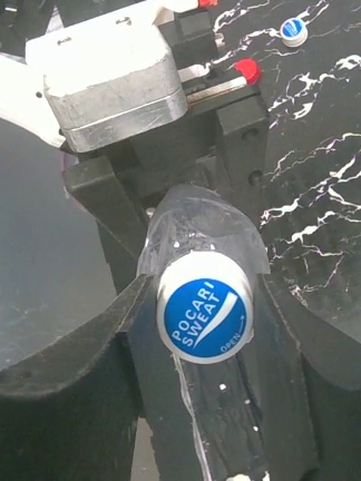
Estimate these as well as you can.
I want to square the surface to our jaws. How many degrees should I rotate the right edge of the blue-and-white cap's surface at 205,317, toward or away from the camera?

Turn it 3° toward the camera

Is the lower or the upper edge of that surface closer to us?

The upper edge

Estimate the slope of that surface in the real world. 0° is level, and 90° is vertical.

35°

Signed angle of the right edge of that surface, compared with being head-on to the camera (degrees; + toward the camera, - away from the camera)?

-3

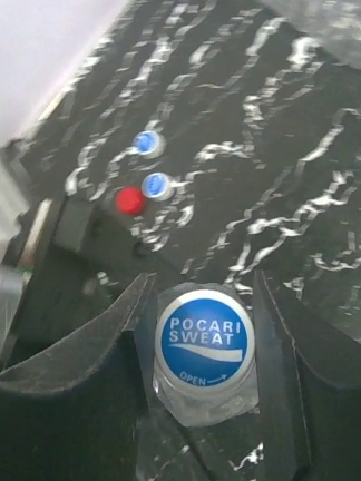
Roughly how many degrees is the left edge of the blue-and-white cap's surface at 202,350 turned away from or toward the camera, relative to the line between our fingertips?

6° away from the camera

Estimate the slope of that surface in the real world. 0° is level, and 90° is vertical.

22°

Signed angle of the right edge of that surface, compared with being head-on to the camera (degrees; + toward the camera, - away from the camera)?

7

